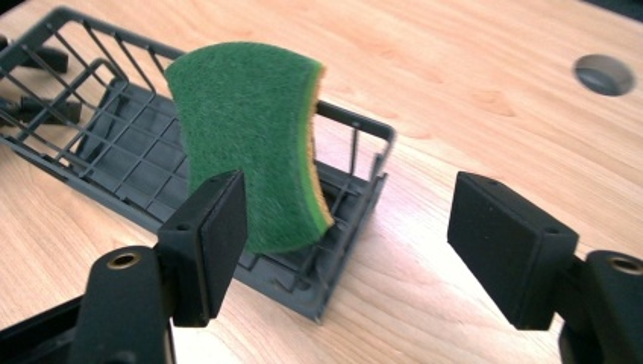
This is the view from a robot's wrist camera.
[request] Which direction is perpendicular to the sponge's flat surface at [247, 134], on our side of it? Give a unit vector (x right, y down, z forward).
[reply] x=-0.29, y=0.20, z=-0.94
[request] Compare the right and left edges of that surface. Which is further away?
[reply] Left.
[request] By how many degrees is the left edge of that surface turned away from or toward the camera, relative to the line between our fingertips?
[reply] Away by 17°.
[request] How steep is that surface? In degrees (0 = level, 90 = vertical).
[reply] 39°.
